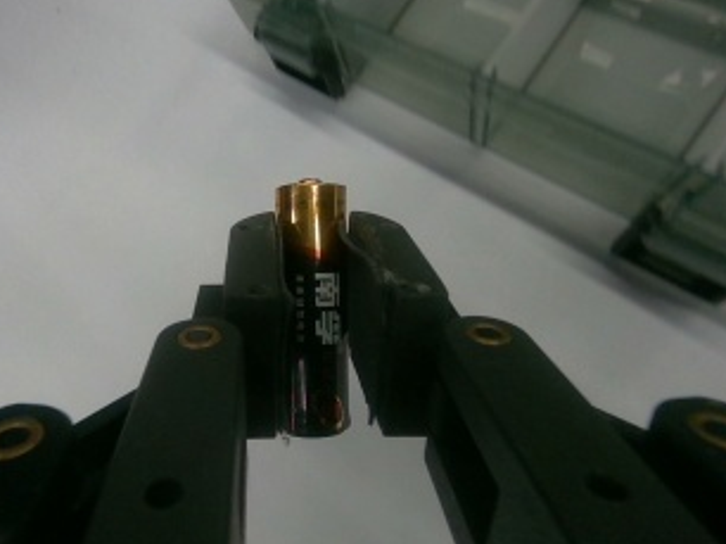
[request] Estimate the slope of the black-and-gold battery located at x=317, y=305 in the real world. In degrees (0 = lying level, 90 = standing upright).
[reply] 10°
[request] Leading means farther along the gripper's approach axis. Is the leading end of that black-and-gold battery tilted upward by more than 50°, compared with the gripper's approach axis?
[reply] yes
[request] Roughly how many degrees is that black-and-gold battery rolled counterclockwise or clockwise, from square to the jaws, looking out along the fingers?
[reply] counterclockwise by 3°
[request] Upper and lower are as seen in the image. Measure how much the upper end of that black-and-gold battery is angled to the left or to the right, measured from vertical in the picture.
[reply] to the left by 3°
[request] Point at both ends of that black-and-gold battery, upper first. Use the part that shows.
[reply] x=310, y=179 and x=323, y=436
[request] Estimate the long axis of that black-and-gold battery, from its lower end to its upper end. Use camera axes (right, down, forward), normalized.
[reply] x=-0.05, y=-1.00, z=0.02
